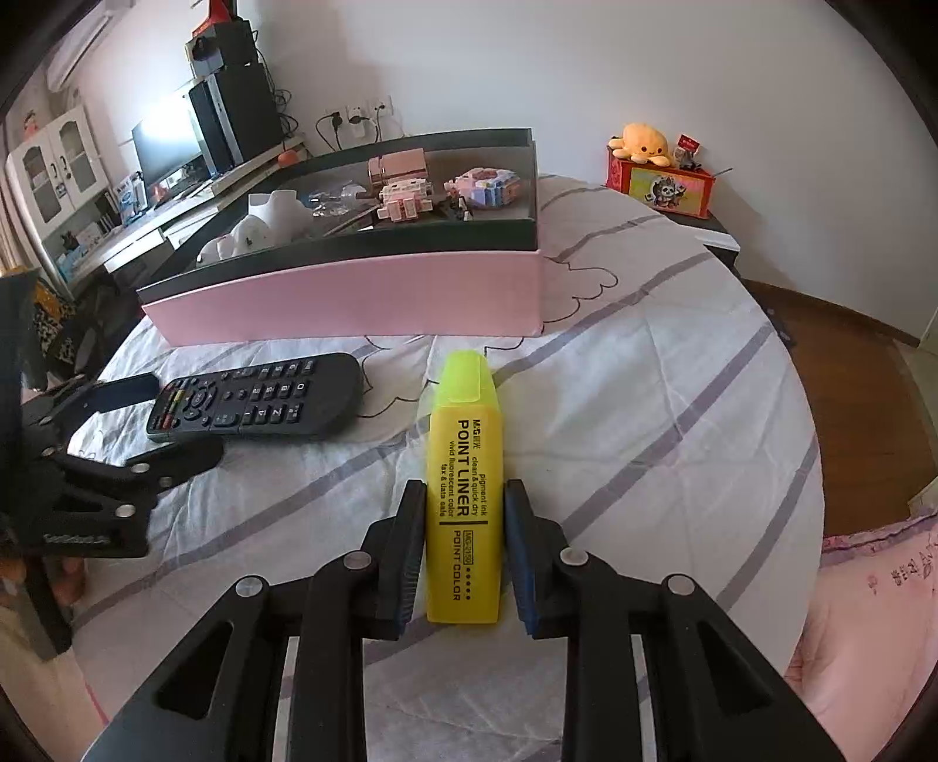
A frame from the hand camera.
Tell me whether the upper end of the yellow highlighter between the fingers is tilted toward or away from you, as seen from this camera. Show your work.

Ends: upper (467,350); lower (460,623)
Axis, lower to upper (right, down, forward): [0.02, -0.84, 0.55]
Result: away

